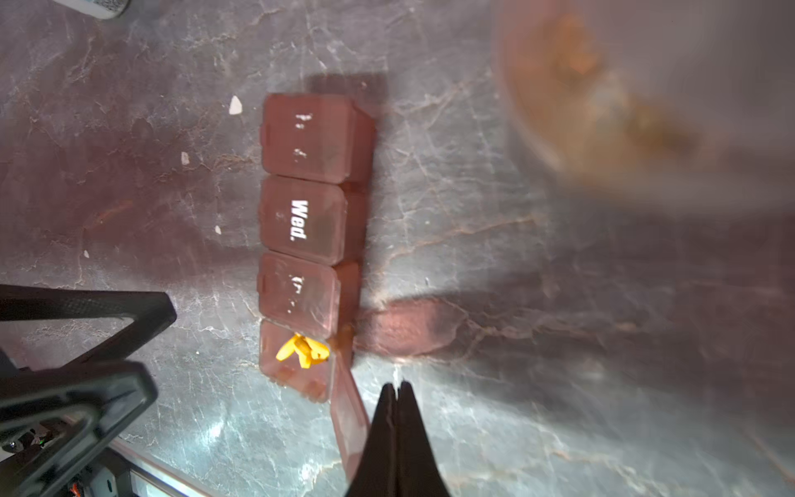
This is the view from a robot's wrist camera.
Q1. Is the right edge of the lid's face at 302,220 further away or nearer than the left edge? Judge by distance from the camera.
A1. Nearer.

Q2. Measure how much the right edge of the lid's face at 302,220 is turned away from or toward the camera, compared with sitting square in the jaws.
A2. 21° toward.

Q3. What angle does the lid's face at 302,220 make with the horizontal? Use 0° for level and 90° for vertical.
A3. 2°.

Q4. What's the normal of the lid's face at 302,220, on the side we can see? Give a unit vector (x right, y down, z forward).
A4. x=-0.33, y=0.16, z=-0.93

